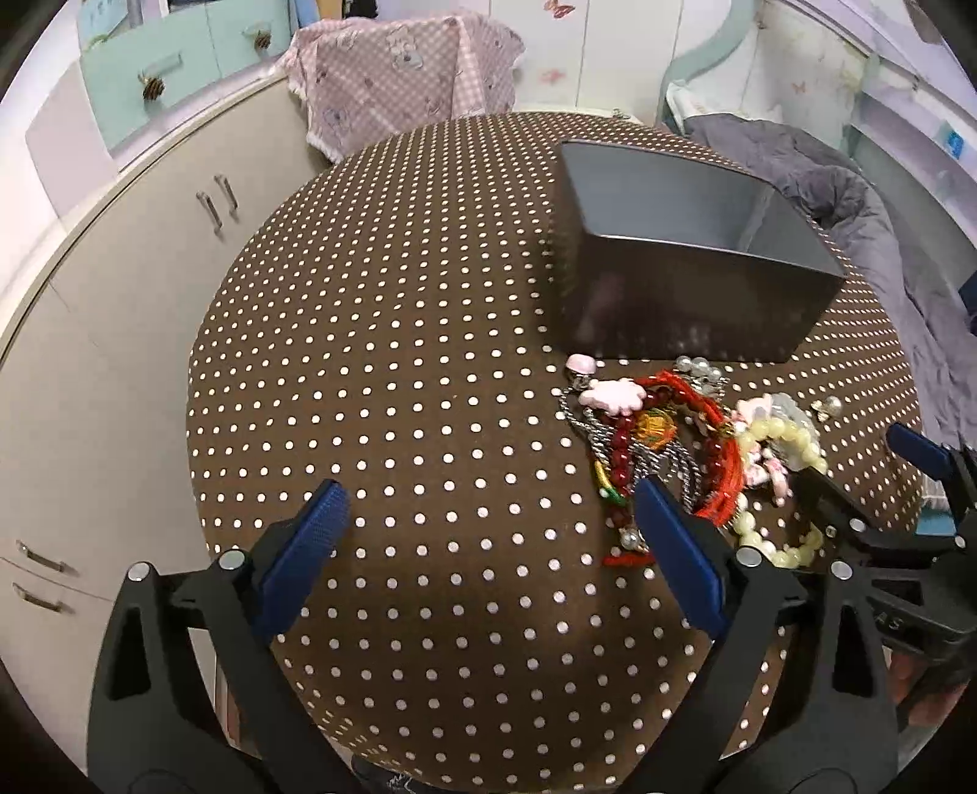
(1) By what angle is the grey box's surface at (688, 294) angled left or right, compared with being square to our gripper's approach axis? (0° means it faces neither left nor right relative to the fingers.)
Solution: 3° left.
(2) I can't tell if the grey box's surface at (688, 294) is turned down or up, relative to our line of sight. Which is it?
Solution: Down.
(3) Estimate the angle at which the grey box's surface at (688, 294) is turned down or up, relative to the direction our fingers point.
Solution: 41° down.
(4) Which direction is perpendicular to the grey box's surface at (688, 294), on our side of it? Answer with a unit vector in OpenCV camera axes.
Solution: x=-0.03, y=0.86, z=-0.51
